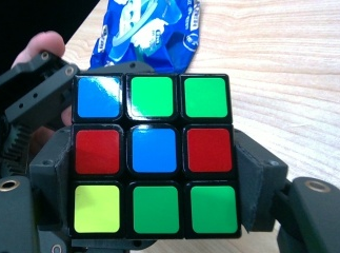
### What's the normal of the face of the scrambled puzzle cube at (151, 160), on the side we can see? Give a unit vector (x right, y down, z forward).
[0.19, -0.20, -0.96]

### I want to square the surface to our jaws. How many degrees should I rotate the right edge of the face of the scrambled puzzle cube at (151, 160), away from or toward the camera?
0°

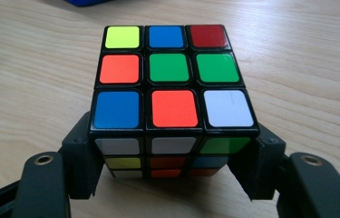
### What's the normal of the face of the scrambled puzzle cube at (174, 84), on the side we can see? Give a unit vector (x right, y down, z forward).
[0.10, -0.49, -0.86]

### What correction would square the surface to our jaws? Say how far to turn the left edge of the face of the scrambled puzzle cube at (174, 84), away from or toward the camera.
turn it toward the camera by 1°

